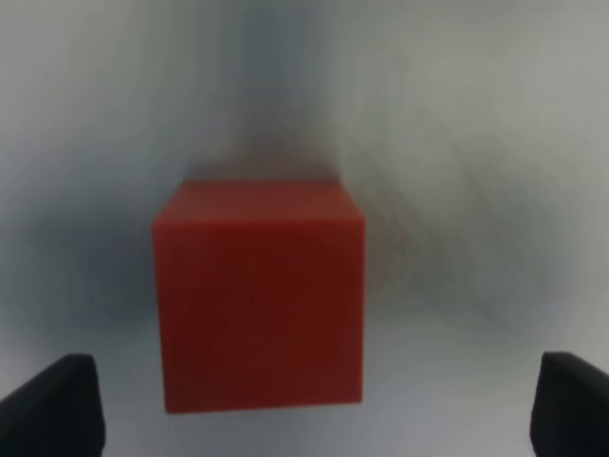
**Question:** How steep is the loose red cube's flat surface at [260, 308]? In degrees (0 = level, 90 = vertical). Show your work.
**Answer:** Normal (right, down, forward): [0.10, 0.21, -0.97]
Up: [0.07, 0.23, -0.97]
Result: 2 degrees

